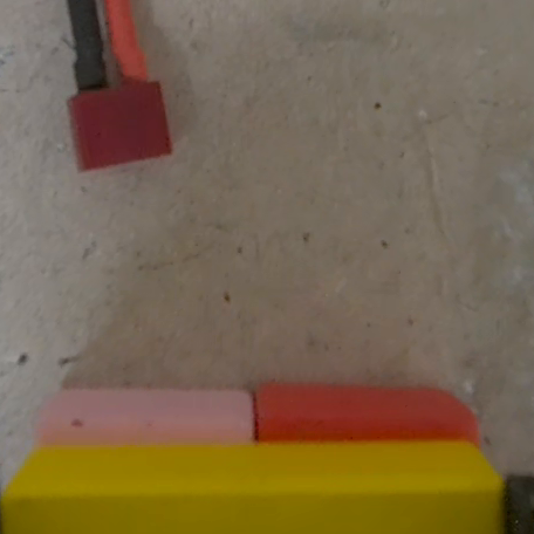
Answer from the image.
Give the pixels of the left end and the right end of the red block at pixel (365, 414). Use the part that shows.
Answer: (255, 412) and (478, 416)
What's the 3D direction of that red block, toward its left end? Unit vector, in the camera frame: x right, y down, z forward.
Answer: x=-1.00, y=-0.02, z=-0.06
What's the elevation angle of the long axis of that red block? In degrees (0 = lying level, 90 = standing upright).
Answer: 0 deg
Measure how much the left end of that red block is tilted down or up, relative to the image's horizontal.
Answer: 1 deg up
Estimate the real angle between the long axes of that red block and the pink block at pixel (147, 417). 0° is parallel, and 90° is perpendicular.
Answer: 1 deg
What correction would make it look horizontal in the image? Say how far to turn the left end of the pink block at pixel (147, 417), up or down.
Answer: 0 deg
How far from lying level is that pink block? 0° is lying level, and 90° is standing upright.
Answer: 0 deg
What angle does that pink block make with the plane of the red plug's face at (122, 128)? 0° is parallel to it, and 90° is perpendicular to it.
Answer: 11 deg
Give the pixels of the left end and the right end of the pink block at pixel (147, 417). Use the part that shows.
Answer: (37, 418) and (254, 416)
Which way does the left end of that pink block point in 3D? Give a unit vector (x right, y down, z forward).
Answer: x=-1.00, y=0.00, z=-0.06
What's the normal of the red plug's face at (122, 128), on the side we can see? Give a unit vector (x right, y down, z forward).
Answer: x=0.24, y=0.25, z=-0.94
